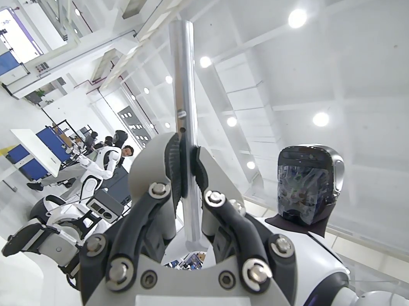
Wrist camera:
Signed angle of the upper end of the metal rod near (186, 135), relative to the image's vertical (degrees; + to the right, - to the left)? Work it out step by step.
Ends: upper (180, 20); lower (192, 242)
Result: -3
